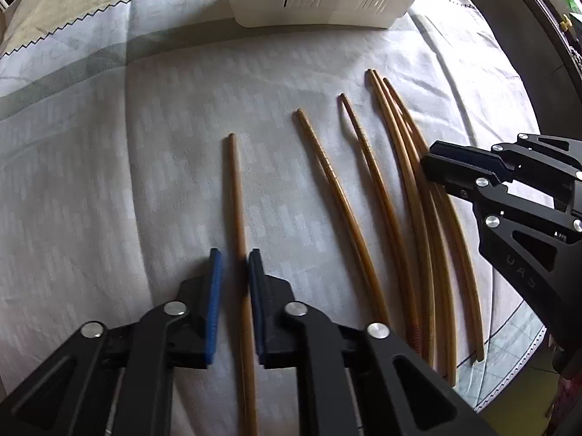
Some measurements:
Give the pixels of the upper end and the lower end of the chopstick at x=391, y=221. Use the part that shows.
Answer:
x=342, y=93 and x=414, y=355
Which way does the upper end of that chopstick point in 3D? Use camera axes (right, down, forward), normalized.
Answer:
(-0.31, -0.95, 0.00)
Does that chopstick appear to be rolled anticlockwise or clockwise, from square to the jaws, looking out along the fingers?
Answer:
Anticlockwise.
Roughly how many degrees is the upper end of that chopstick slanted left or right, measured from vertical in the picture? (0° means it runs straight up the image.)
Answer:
Left by 16 deg.
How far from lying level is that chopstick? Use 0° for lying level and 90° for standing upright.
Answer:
0 deg.
